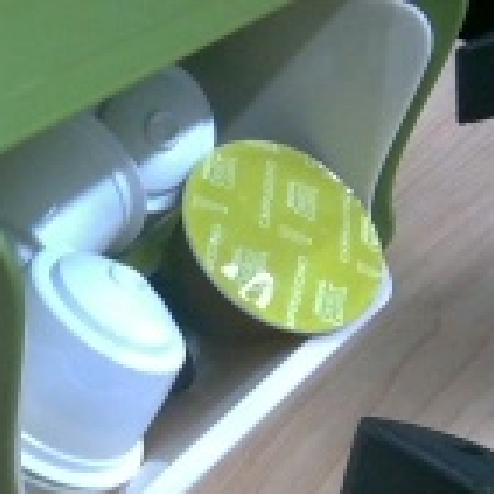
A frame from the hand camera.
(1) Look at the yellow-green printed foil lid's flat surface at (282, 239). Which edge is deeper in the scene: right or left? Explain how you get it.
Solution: Normal (right, down, forward): x=0.54, y=-0.48, z=-0.69
Result: The right edge
